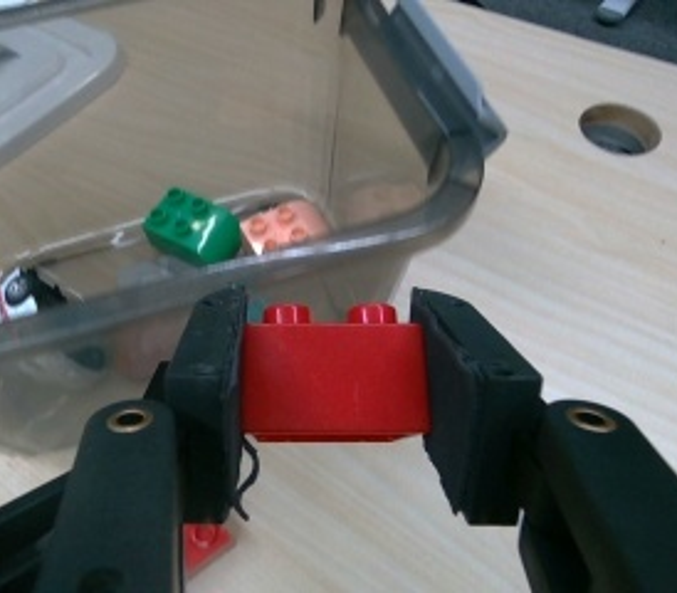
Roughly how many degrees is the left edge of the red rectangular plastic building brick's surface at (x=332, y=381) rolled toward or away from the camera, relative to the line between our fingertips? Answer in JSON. {"direction": "none", "degrees": 0}
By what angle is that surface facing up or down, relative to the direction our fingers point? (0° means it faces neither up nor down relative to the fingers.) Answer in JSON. {"direction": "up", "degrees": 35}
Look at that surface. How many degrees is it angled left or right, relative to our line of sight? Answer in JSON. {"direction": "right", "degrees": 6}
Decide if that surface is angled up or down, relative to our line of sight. Up.
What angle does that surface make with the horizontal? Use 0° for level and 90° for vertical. 14°.
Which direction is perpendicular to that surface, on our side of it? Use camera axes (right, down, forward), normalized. x=0.11, y=-0.31, z=-0.94
